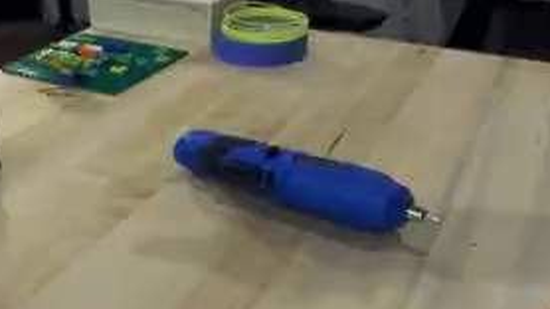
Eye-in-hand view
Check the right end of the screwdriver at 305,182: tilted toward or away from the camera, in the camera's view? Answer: toward the camera
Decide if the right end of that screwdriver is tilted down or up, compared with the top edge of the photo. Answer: down
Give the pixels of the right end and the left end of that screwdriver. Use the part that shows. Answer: 440,220 and 175,145
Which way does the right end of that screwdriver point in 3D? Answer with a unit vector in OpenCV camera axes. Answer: [0.85, 0.23, -0.47]
